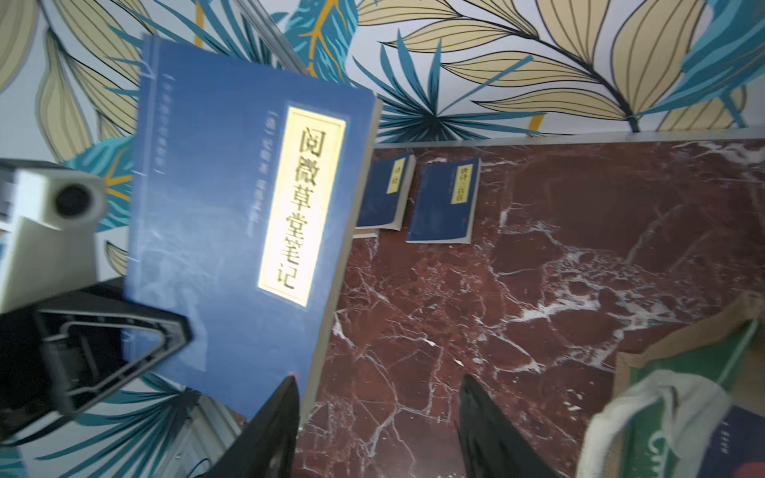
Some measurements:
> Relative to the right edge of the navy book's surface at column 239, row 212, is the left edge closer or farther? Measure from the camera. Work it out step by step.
Normal (right, down, forward): x=-0.17, y=0.18, z=-0.97
Result: Farther.
